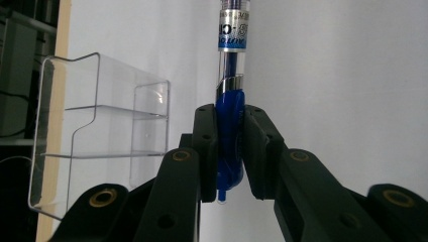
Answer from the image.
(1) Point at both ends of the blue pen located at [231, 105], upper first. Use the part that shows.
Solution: [233, 0] and [229, 203]
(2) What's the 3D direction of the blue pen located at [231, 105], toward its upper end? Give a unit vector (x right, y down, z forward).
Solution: x=0.00, y=-0.97, z=-0.26
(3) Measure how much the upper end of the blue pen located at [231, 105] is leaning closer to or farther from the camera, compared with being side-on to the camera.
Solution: 13 deg closer
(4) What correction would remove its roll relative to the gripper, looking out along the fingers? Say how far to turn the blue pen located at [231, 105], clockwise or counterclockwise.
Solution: 0 deg
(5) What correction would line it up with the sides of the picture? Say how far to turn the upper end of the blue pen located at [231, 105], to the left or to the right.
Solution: Turn it 1 deg left
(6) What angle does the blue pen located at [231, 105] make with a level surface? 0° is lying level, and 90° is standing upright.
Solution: 19 deg
